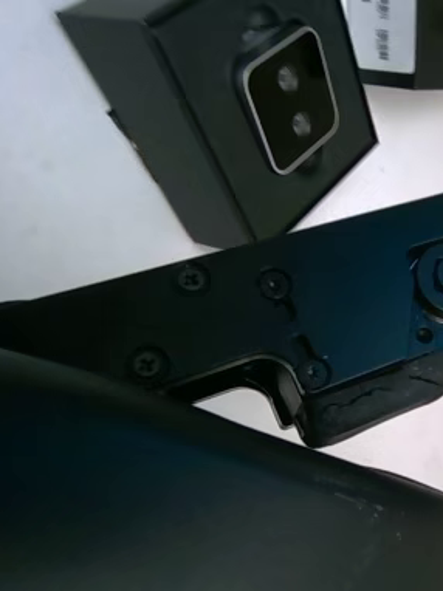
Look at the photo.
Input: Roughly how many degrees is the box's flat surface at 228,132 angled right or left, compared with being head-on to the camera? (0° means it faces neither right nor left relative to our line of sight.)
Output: right by 42°
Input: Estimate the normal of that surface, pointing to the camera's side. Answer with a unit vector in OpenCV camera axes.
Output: (0.66, 0.23, -0.72)
